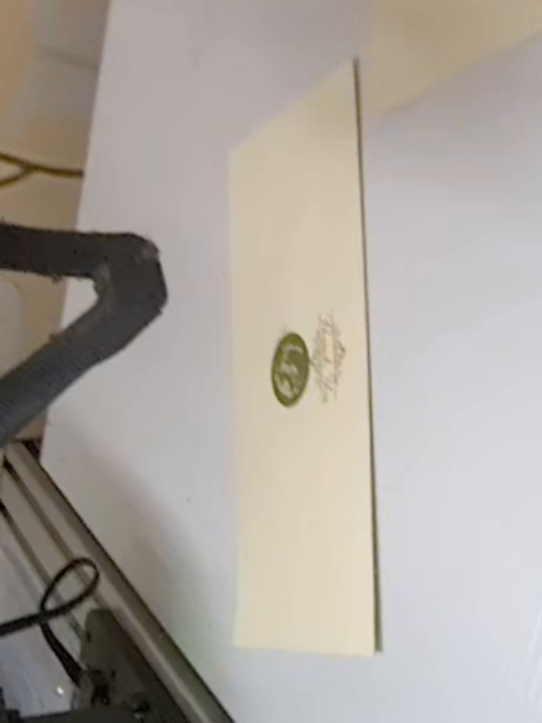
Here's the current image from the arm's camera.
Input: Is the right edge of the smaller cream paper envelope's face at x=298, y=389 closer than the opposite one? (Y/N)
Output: Y
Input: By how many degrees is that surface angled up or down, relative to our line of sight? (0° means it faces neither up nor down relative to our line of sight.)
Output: 7° up
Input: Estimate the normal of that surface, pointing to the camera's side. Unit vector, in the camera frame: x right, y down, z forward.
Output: (-0.87, -0.07, -0.48)
